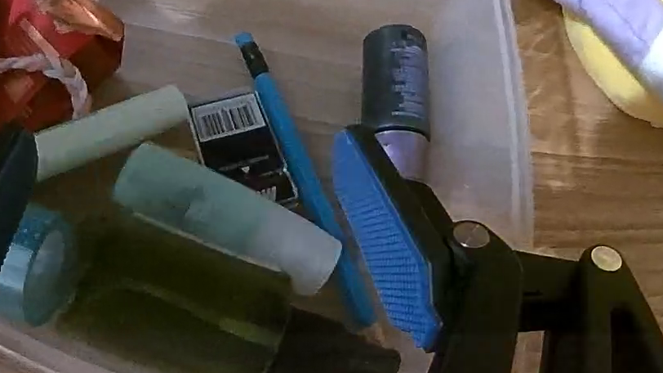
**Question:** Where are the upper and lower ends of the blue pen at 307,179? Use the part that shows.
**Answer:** 240,33 and 369,325

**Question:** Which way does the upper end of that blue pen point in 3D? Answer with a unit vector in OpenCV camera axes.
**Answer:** x=-0.41, y=-0.87, z=0.27

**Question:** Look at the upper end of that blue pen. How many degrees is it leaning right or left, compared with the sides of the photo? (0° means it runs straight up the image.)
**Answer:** 24 degrees left

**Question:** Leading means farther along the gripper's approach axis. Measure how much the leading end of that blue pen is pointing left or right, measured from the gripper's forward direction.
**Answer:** 18 degrees left

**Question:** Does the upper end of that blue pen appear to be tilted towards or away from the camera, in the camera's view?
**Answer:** away

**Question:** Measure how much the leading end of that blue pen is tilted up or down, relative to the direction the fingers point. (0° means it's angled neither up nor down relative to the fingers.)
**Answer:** 32 degrees up

